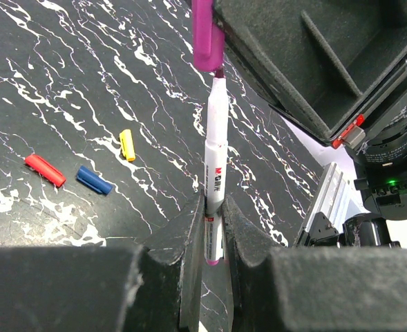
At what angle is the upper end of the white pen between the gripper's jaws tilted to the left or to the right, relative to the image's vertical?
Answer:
2 deg right.
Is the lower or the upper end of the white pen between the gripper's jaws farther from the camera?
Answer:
Lower.
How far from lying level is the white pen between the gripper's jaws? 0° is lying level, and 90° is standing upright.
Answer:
51 deg.
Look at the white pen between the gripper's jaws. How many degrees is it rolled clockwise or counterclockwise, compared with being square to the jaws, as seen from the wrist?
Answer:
2 deg CW.
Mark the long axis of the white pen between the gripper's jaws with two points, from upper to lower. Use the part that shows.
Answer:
<218, 68> and <212, 265>
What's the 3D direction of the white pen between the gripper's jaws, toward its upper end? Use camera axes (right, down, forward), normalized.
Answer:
(0.00, -0.77, -0.63)
